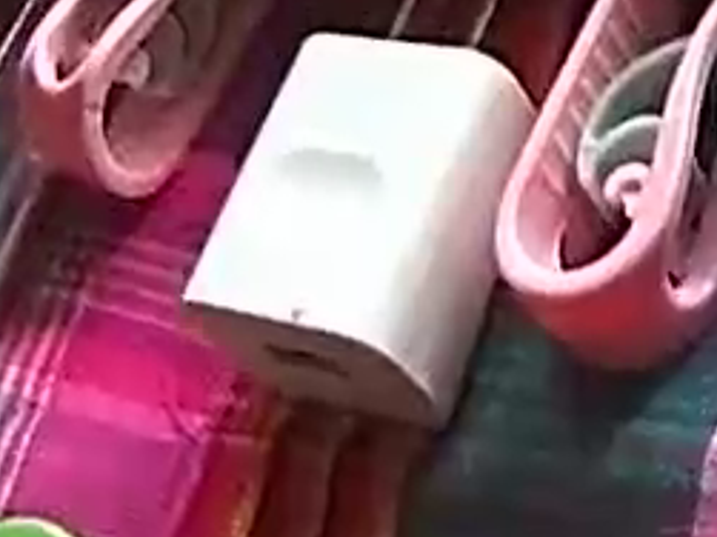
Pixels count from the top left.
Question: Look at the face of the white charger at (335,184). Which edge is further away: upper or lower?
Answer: the upper edge

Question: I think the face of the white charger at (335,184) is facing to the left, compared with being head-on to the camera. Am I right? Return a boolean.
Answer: true

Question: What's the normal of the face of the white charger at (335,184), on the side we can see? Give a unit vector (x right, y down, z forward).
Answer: x=-0.46, y=-0.52, z=-0.72

